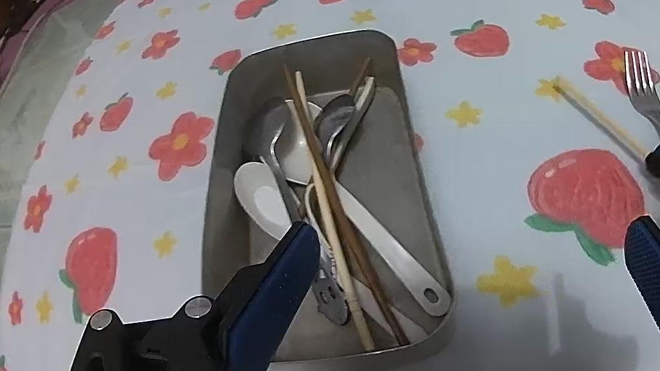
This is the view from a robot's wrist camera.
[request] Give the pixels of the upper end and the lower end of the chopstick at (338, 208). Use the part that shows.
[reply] (286, 64) and (405, 345)
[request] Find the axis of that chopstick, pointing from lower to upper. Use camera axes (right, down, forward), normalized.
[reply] x=-0.33, y=-0.82, z=0.47
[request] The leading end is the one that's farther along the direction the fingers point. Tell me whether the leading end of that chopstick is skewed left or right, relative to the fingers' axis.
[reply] left
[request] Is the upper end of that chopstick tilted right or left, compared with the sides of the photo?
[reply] left
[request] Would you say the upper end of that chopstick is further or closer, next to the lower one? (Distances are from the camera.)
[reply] further
